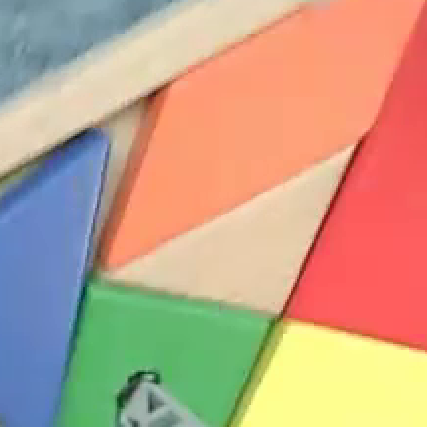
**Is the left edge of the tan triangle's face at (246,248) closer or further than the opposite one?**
Closer.

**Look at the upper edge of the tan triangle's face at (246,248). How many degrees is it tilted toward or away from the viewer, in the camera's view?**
22 degrees toward the viewer.

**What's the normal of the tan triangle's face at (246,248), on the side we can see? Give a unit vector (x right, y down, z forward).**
x=0.30, y=0.32, z=-0.90

